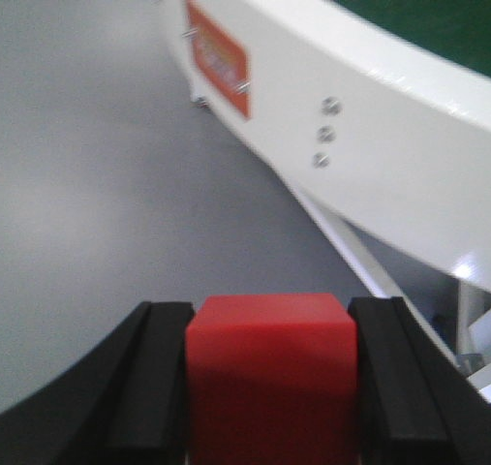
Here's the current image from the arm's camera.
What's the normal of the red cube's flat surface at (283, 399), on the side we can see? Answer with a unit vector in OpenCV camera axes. [-0.04, 0.24, -0.97]
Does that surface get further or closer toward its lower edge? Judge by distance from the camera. Further.
